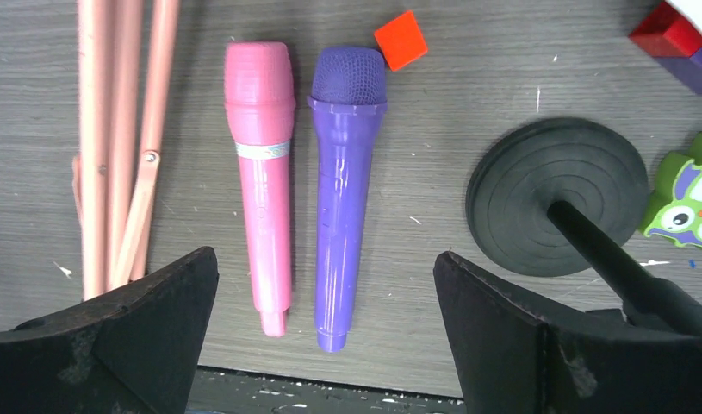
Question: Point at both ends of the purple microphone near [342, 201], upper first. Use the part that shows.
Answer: [352, 47] and [332, 351]

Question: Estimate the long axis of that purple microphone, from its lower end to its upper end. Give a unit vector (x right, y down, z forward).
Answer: x=0.07, y=-0.88, z=-0.46

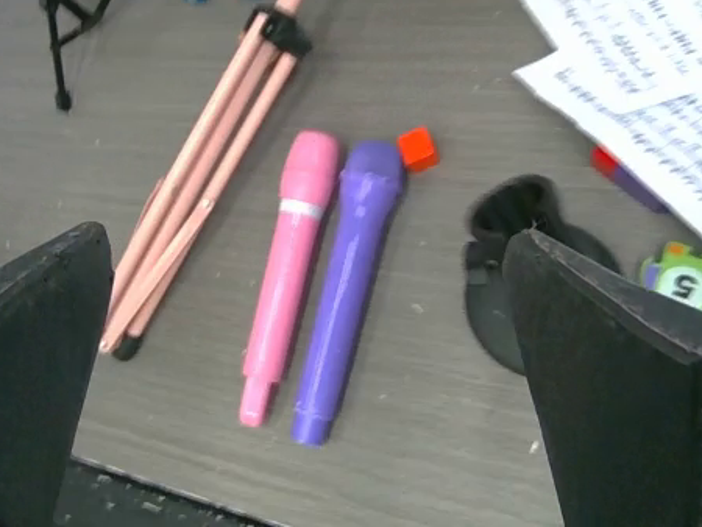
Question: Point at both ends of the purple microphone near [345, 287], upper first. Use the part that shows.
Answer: [380, 140] and [308, 445]

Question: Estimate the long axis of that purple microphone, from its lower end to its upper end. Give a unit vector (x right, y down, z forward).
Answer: x=0.23, y=-0.97, z=0.04

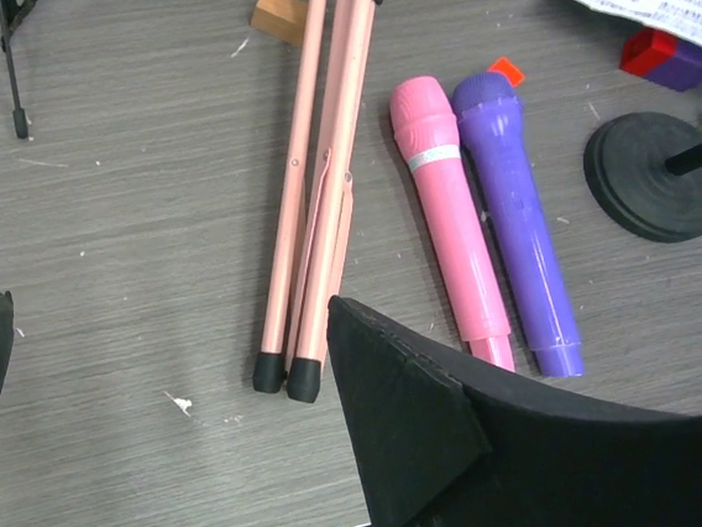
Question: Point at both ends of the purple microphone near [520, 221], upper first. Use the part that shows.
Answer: [476, 74] and [565, 376]

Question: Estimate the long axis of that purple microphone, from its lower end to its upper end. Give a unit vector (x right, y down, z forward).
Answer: x=-0.20, y=-0.97, z=0.12

